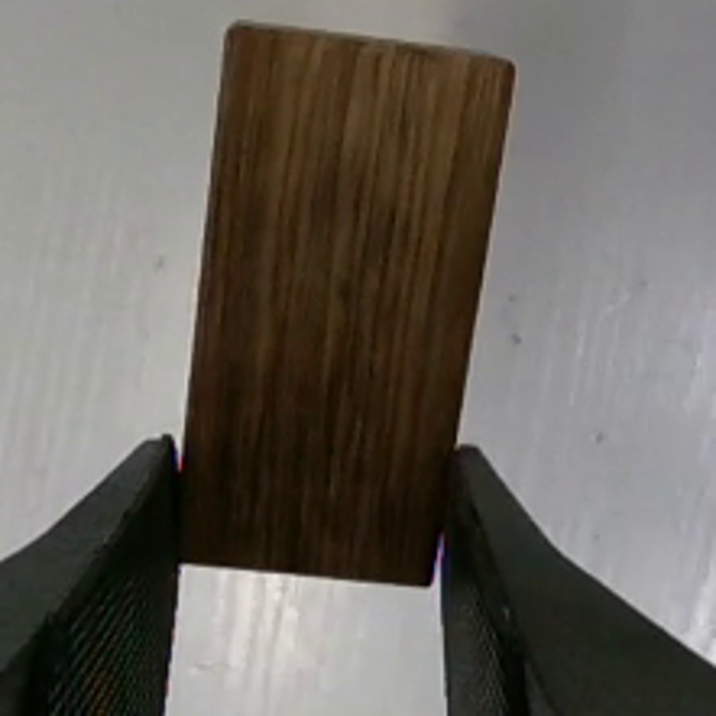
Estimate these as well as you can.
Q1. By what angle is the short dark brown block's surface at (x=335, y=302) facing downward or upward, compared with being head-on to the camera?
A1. down by 11°

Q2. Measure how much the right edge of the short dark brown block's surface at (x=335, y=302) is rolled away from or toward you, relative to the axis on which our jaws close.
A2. away by 4°

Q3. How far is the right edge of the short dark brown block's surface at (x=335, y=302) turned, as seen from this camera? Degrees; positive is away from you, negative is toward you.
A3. 2

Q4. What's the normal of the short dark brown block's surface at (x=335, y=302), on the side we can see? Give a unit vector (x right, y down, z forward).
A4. x=0.05, y=0.24, z=-0.97

